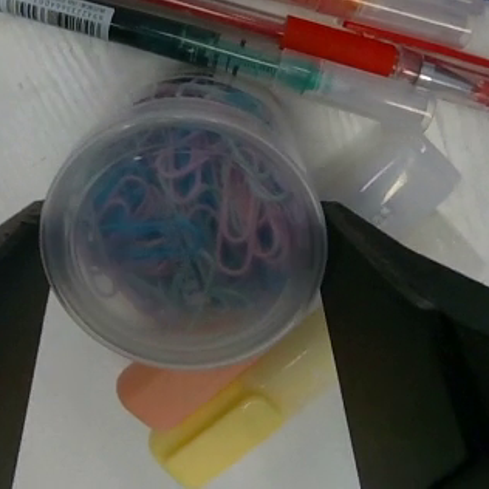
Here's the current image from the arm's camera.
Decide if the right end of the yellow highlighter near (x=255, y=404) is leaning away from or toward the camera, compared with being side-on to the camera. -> Toward.
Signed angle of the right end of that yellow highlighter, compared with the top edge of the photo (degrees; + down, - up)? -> -39
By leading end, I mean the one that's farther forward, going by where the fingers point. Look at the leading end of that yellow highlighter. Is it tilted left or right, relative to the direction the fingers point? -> Right.
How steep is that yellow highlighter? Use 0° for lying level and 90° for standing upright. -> 4°.
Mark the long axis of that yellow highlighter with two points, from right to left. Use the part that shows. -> (x=340, y=335) and (x=165, y=477)
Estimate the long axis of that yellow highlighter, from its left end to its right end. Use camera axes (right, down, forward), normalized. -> x=0.73, y=-0.64, z=-0.24
